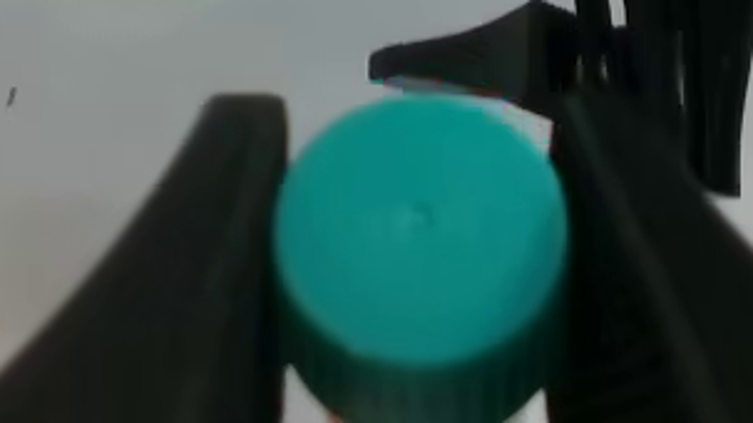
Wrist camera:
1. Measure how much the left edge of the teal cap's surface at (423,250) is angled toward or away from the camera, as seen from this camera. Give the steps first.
Normal (right, down, forward): x=0.01, y=-0.56, z=-0.83
Result: 2° toward
